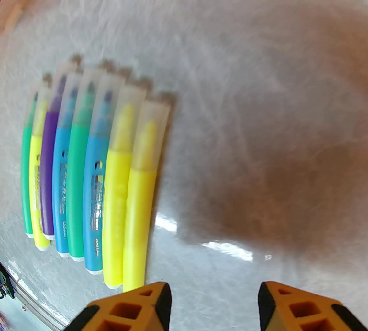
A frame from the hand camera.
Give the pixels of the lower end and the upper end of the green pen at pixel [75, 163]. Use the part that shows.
[78, 261] and [93, 67]
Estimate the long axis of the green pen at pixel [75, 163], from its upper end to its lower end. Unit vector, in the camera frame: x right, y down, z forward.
(-0.16, 0.98, 0.11)
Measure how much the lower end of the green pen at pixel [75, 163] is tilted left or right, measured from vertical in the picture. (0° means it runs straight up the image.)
5 degrees left.
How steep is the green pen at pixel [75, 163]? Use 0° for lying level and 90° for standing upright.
3 degrees.
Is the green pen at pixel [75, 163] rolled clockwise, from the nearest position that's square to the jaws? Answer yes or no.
Yes.
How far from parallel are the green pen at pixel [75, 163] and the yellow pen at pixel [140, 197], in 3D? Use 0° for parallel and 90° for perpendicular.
2 degrees.
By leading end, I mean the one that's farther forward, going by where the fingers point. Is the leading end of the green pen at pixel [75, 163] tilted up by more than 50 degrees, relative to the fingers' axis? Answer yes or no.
Yes.
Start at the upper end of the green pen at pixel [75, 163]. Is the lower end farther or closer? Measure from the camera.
Farther.
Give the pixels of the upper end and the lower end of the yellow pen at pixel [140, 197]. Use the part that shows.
[157, 101] and [133, 292]
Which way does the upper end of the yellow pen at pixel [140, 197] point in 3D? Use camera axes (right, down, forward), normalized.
(0.18, -0.98, -0.12)
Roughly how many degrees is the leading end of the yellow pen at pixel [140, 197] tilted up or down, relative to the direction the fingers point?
72 degrees up.
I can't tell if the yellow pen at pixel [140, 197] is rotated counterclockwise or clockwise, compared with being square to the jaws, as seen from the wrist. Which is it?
Clockwise.
